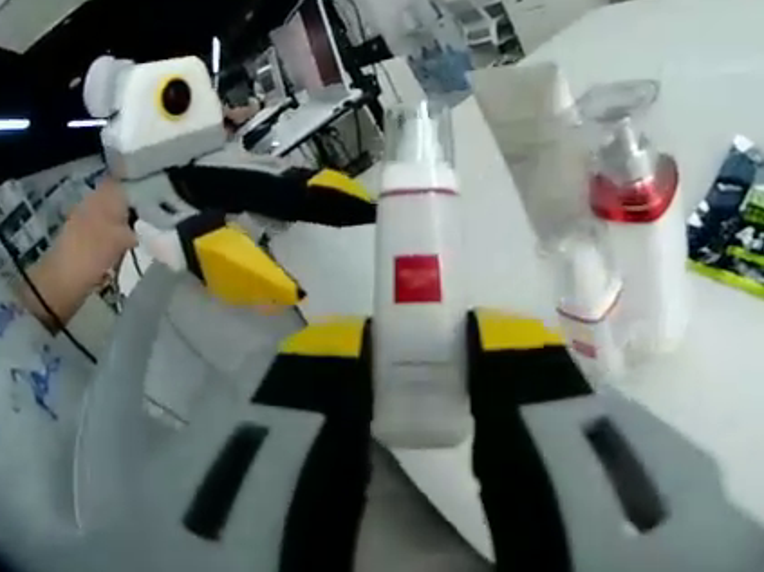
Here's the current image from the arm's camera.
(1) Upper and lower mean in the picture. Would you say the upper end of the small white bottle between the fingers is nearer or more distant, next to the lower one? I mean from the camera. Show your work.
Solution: Ends: upper x=421, y=101; lower x=418, y=447
Axis, lower to upper (right, down, forward): [0.04, -0.98, 0.18]
Result: more distant
